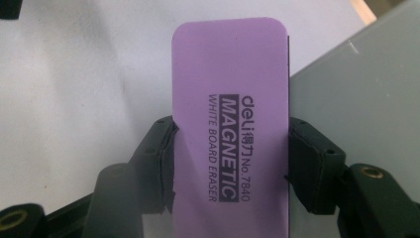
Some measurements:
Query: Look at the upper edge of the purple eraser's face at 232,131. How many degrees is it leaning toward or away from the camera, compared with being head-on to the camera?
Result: 0°
